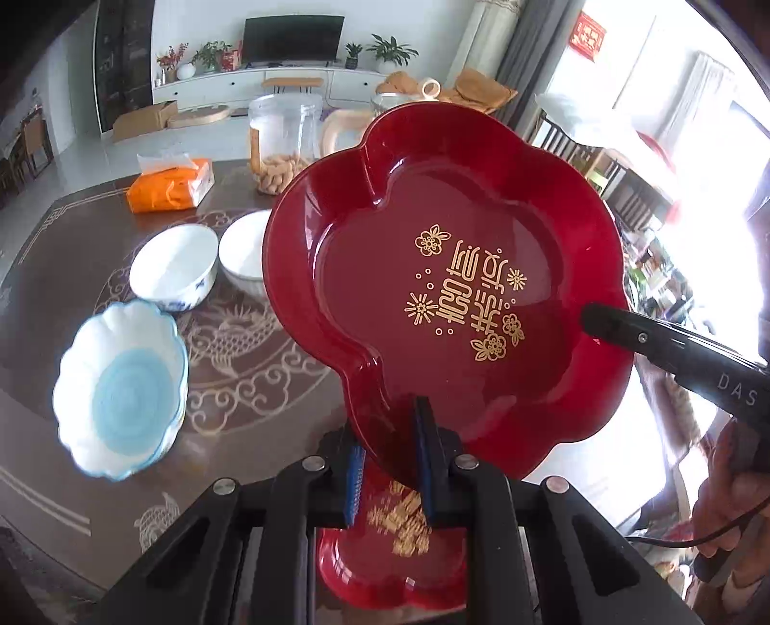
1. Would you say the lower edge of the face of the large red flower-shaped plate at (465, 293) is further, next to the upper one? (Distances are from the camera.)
no
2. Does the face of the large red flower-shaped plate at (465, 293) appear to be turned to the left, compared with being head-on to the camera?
no
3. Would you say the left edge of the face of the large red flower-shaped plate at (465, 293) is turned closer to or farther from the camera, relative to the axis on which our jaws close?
closer
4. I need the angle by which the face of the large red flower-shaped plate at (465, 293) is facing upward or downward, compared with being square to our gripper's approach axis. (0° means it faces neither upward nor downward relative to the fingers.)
up by 23 deg
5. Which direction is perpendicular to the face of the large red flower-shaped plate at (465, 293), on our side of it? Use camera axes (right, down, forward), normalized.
(0.19, -0.19, -0.96)
